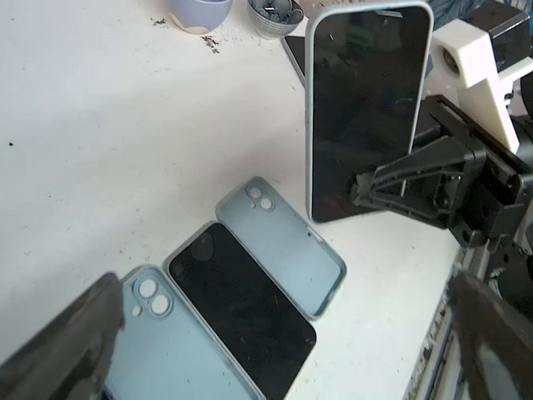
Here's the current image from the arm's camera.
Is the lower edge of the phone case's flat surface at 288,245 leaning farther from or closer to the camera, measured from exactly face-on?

closer

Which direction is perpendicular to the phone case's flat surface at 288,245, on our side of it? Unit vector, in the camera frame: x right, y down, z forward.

[0.29, -0.50, -0.82]

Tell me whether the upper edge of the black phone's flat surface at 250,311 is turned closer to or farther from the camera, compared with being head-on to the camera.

farther

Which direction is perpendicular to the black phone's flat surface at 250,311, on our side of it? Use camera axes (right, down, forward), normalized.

[0.31, -0.47, -0.83]

